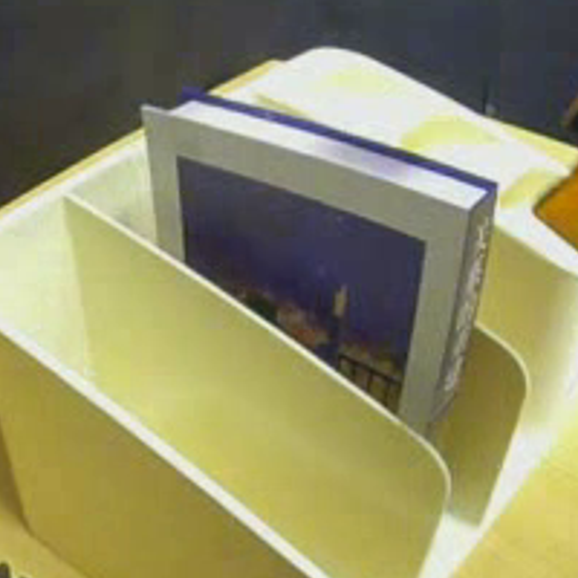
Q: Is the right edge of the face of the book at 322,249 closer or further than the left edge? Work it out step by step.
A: Normal (right, down, forward): (-0.58, 0.43, -0.69)
Result: closer
